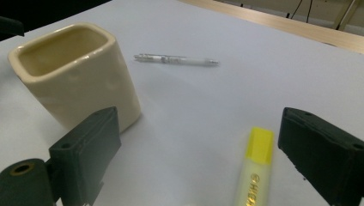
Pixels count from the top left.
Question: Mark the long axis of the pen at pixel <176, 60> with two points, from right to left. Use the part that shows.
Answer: <218, 63> and <134, 57>

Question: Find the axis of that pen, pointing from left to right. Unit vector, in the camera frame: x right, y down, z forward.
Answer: (0.97, 0.13, -0.22)

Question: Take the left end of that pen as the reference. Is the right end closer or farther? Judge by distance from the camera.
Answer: closer

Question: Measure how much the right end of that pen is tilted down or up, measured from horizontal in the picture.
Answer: down by 5 degrees

